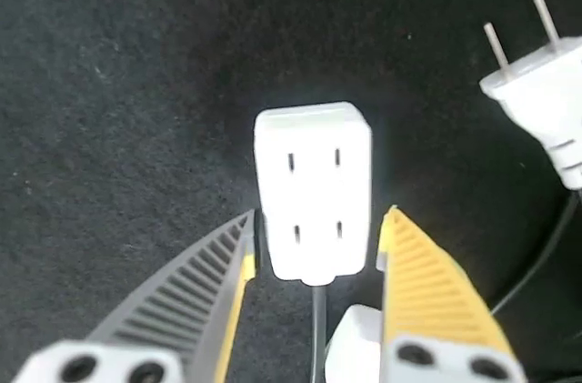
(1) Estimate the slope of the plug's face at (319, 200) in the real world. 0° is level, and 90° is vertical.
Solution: 2 degrees
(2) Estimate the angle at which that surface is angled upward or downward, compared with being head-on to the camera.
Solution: down by 30 degrees
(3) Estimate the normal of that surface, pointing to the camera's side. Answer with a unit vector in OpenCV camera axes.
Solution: x=0.04, y=0.48, z=-0.88
